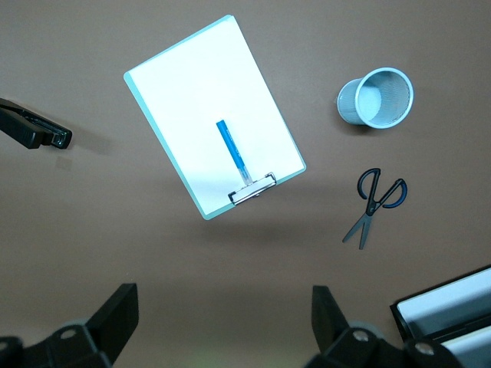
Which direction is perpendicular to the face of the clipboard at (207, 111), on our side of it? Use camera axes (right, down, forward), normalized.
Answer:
(-0.01, 0.18, -0.98)
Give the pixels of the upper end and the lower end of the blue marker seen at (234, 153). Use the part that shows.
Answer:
(219, 121) and (249, 184)
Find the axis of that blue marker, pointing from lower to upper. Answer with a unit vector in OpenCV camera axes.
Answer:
(-0.43, -0.88, -0.22)
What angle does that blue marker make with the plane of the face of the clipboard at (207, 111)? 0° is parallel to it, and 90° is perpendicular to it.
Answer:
4°
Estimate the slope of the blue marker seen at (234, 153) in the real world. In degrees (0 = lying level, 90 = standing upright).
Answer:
3°
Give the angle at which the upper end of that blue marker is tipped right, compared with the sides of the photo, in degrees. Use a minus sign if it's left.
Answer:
-26
